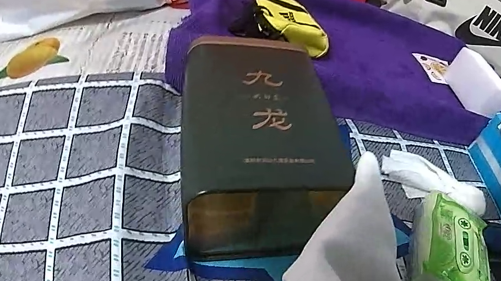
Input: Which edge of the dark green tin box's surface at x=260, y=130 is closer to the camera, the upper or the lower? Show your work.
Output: Normal (right, down, forward): x=0.15, y=-0.69, z=-0.71
Result: lower
